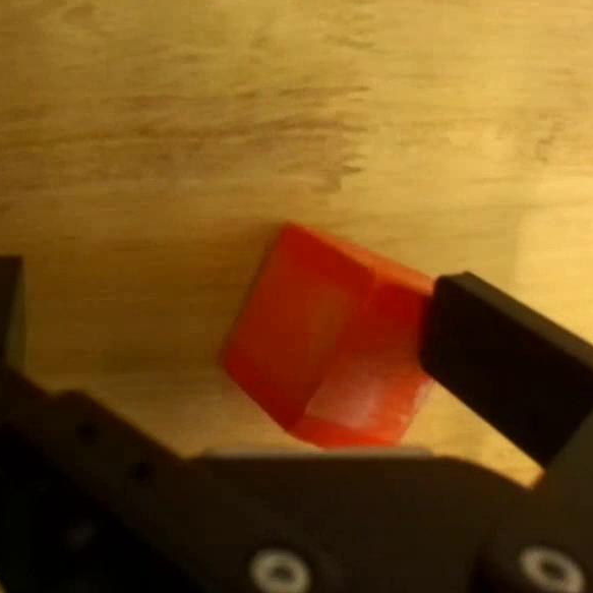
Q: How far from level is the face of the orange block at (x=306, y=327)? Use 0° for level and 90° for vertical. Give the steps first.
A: Normal (right, down, forward): x=-0.68, y=-0.17, z=-0.71
Up: x=0.37, y=0.31, z=-0.88
Result: 71 degrees
